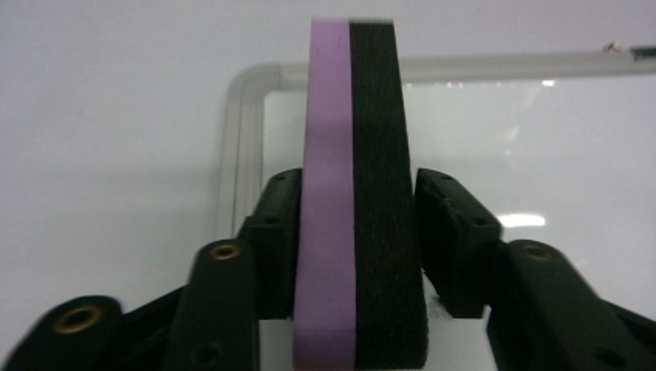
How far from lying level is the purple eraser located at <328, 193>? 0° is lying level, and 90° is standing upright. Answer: 1°
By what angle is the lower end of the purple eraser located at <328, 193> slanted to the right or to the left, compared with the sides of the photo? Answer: left by 1°
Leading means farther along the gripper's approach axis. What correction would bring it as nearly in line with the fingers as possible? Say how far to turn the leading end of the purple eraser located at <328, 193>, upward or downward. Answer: turn it down by 46°
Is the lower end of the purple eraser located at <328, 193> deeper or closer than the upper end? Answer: closer
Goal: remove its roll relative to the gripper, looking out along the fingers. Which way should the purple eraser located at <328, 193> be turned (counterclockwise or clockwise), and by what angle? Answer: turn it CCW by 2°
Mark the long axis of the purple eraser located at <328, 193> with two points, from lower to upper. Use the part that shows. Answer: <324, 369> and <332, 22>
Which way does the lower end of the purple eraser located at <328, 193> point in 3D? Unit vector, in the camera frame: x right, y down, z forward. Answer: x=-0.02, y=0.90, z=-0.44
